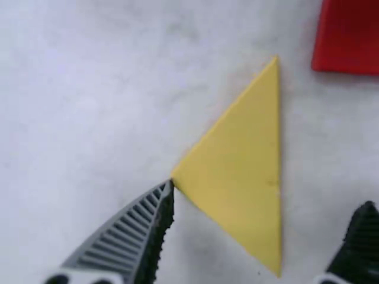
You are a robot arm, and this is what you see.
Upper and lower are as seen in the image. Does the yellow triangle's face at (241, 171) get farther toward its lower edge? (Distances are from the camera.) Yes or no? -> yes
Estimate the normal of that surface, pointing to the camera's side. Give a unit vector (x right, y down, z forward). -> [-0.21, 0.26, -0.94]
